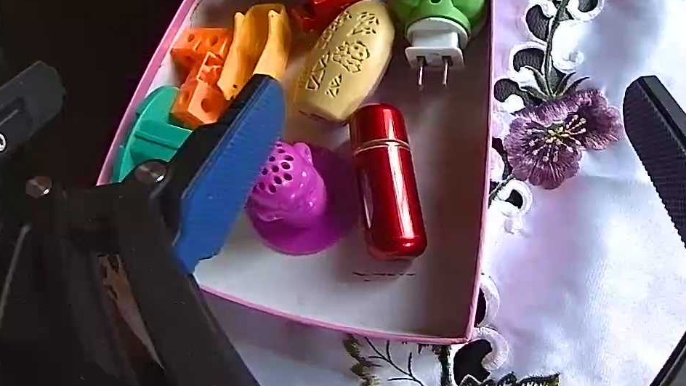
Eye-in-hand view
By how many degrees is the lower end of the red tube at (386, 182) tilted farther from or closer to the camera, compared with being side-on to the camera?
Closer by 18 deg.
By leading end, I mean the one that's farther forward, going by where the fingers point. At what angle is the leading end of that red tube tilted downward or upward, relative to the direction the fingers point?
Up by 29 deg.
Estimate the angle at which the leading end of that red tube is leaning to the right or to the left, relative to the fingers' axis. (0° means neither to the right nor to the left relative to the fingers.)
Left by 12 deg.
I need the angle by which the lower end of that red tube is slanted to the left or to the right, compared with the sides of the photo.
Right by 8 deg.
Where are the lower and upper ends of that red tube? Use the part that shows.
(398, 259) and (376, 103)
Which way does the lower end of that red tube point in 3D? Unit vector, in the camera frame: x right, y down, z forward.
[0.06, 0.96, -0.29]
